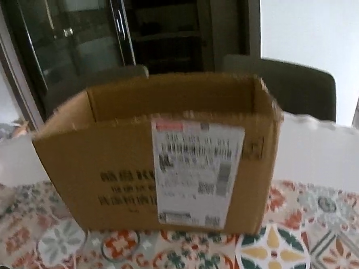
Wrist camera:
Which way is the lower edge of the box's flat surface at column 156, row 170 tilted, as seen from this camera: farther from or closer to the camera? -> Farther.
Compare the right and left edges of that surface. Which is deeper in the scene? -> Left.
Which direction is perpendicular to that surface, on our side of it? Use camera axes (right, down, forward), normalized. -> (-0.14, 0.47, -0.87)
